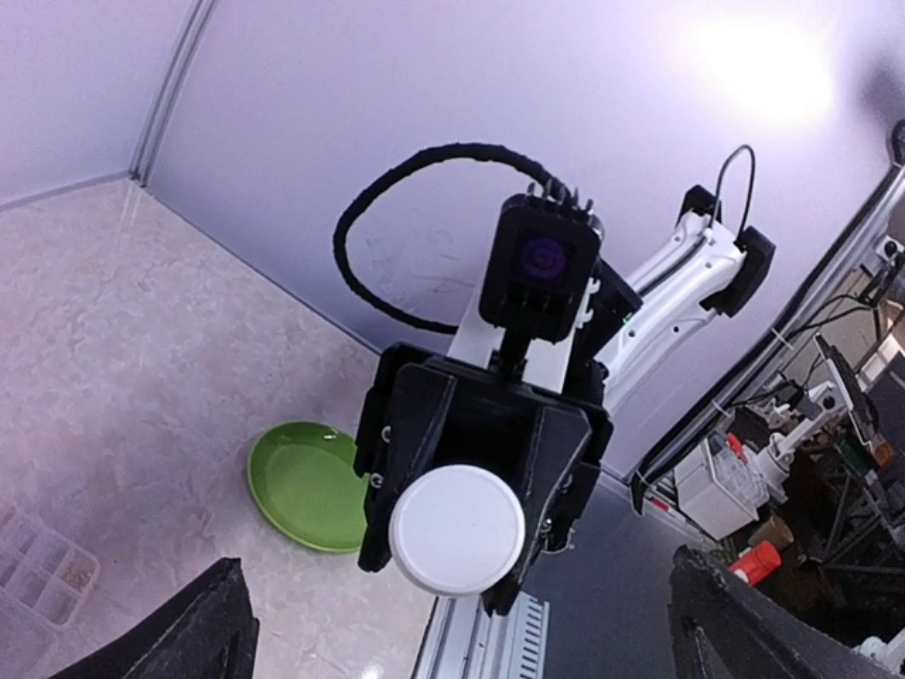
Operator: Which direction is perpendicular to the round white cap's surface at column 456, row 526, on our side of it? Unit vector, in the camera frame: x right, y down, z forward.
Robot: x=0.03, y=-0.43, z=-0.90
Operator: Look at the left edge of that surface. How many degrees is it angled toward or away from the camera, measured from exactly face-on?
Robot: Toward by 2 deg
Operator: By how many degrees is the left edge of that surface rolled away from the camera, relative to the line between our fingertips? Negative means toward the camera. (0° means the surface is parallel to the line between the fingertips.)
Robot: -3
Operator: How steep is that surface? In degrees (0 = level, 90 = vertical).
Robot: 43 deg
